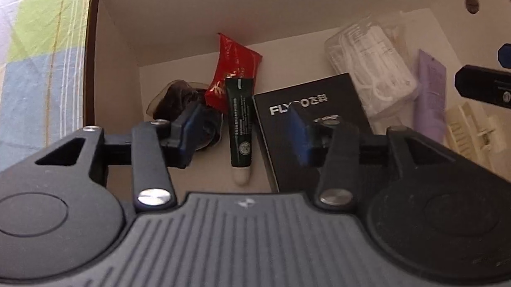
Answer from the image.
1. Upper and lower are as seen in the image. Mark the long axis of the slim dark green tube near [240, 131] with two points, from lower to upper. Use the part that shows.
[242, 185] and [238, 77]
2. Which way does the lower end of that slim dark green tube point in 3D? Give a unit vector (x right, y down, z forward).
x=0.04, y=0.99, z=0.12
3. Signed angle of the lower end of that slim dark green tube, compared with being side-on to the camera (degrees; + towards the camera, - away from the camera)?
-5
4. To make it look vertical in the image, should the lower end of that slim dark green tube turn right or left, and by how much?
turn it 2 degrees left
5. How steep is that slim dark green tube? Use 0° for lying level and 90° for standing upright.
21 degrees
